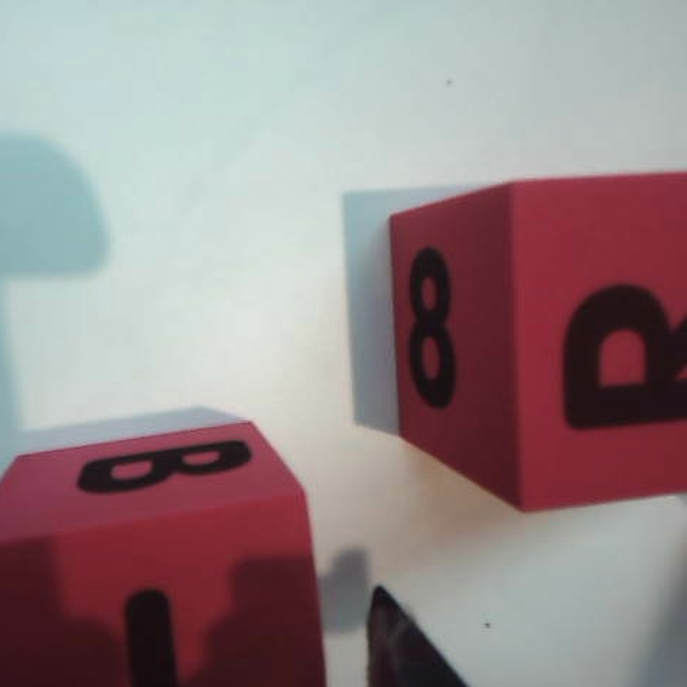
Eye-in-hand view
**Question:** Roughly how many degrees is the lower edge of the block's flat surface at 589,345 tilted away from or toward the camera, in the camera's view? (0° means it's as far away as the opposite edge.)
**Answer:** away by 7°

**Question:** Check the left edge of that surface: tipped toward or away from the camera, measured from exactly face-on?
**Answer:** toward

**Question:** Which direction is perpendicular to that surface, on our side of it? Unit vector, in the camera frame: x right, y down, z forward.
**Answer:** x=0.27, y=0.10, z=-0.96

